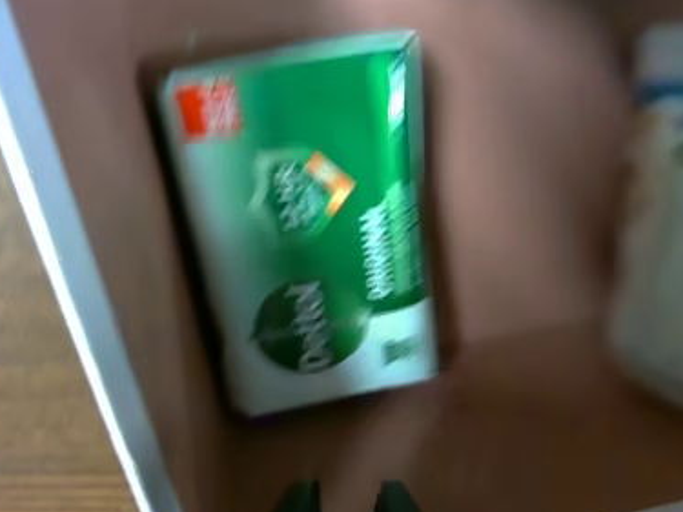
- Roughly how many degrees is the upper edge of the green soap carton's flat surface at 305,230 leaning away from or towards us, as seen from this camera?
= 18° towards
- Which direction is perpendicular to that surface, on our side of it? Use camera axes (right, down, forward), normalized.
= x=0.09, y=0.36, z=-0.93
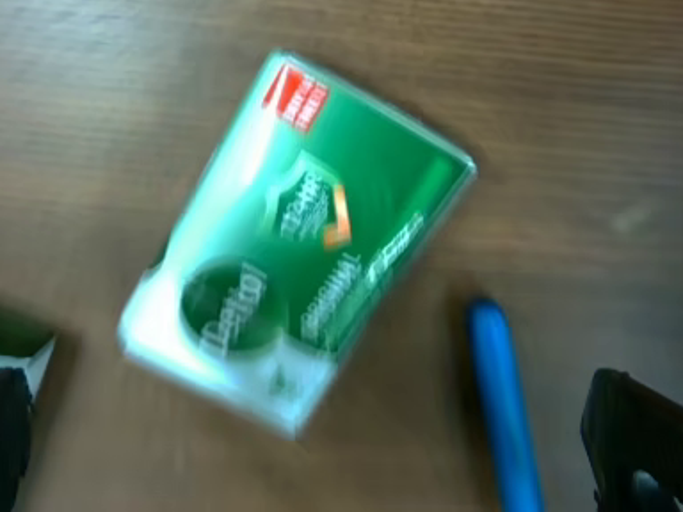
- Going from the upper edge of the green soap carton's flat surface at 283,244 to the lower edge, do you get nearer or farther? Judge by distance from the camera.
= farther
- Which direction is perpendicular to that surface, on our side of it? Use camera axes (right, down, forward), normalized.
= x=0.02, y=0.34, z=-0.94
